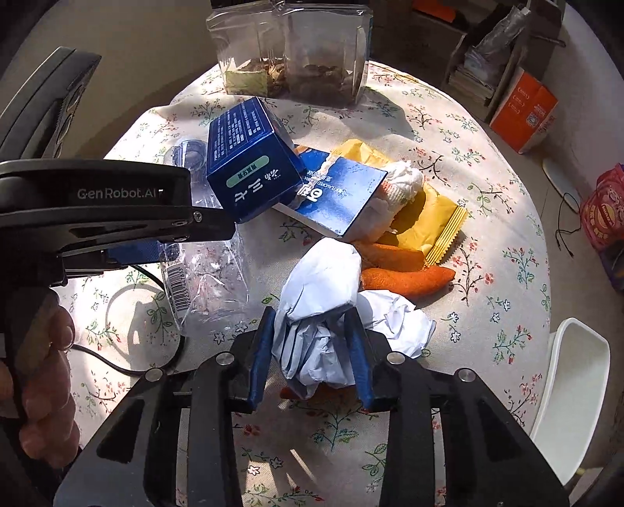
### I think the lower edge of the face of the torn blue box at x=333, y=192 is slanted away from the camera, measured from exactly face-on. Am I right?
no

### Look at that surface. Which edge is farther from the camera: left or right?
left

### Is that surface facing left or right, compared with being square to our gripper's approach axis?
left

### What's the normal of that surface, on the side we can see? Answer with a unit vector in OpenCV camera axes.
x=-0.33, y=-0.41, z=-0.85

